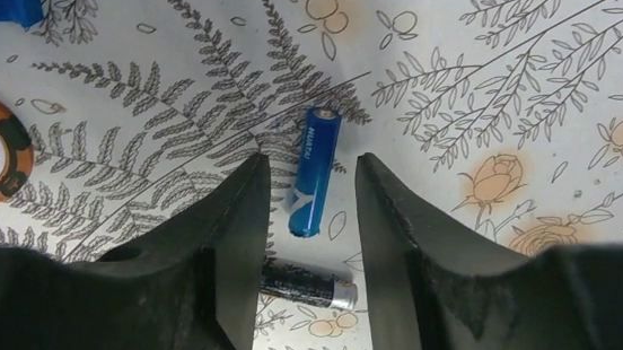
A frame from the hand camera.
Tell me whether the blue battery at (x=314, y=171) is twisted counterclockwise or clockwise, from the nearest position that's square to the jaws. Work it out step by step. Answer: Ends: upper (x=325, y=107); lower (x=302, y=237)
Axis, lower to upper (right, down, forward): (0.16, -0.88, -0.45)
Fingers: (0.01, -0.85, 0.53)
Result: Clockwise.
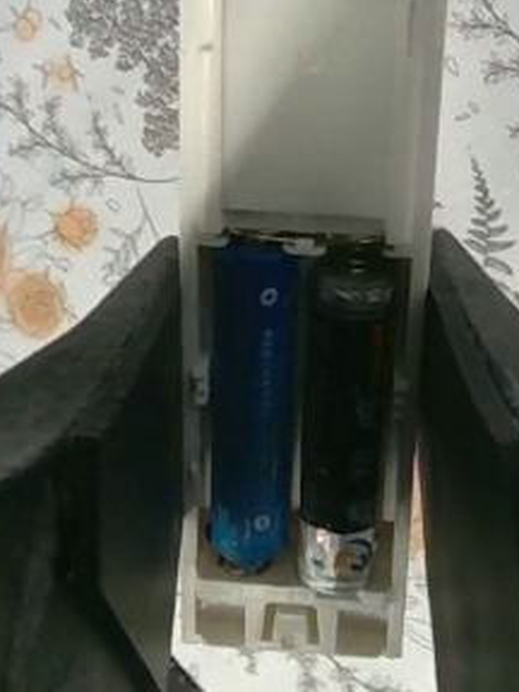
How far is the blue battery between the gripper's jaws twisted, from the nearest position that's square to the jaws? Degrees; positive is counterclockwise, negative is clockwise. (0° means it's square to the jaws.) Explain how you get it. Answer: Ends: upper (x=254, y=244); lower (x=248, y=573)
Axis, lower to upper (right, down, forward): (0.02, -0.90, -0.43)
Fingers: (0.03, -0.88, 0.47)
Result: -3
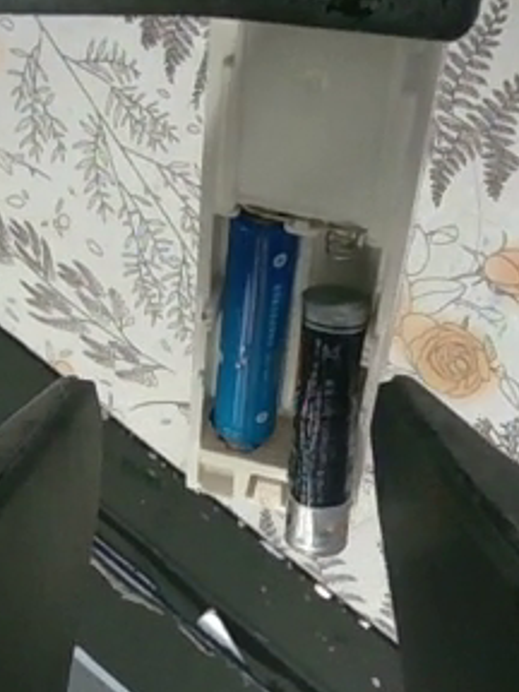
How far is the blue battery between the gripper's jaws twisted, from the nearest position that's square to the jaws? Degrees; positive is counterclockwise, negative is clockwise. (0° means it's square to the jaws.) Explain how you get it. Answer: Ends: upper (x=267, y=218); lower (x=240, y=448)
Axis, lower to upper (right, down, forward): (0.10, -0.79, -0.61)
Fingers: (-0.01, -0.81, 0.58)
Result: -6
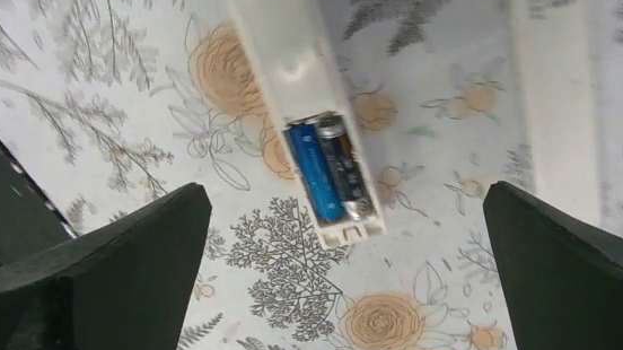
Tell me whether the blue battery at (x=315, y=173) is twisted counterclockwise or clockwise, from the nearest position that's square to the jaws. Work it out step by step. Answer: Ends: upper (x=299, y=124); lower (x=332, y=222)
Axis, lower to upper (right, down, forward): (-0.30, -0.87, -0.40)
Fingers: (0.05, -0.82, 0.57)
Result: Counterclockwise.
